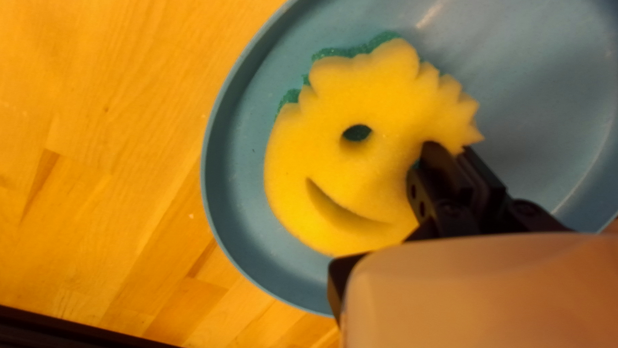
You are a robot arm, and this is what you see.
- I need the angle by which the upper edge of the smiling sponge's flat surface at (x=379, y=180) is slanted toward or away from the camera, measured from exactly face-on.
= 28° toward
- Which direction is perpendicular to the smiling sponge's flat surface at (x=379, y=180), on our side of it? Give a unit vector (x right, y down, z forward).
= (0.00, 0.45, -0.89)
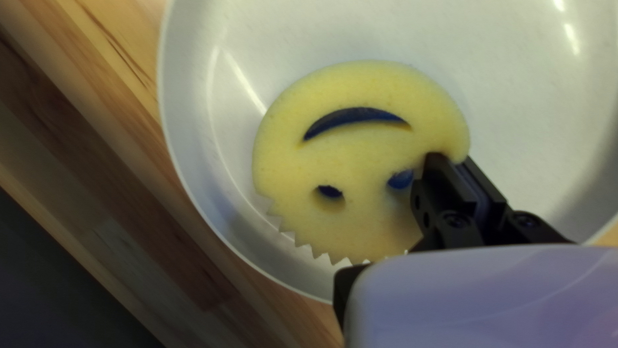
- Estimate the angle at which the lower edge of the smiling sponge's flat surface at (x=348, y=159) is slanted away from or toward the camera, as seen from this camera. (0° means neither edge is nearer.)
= 24° away
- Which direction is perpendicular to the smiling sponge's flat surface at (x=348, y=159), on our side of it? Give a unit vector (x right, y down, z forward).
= (-0.13, 0.45, -0.89)
